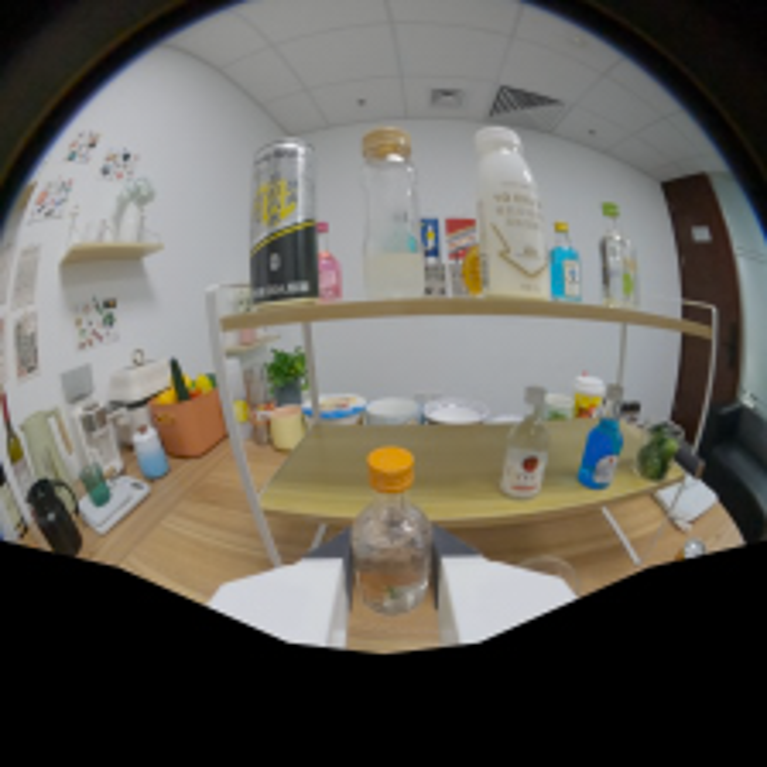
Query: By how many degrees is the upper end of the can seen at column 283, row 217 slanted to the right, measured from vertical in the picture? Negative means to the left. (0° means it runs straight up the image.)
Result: 1
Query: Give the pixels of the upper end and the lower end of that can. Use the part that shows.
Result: column 288, row 139 and column 284, row 298
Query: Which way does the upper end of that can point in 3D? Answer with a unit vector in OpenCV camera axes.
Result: [-0.03, -0.96, -0.26]
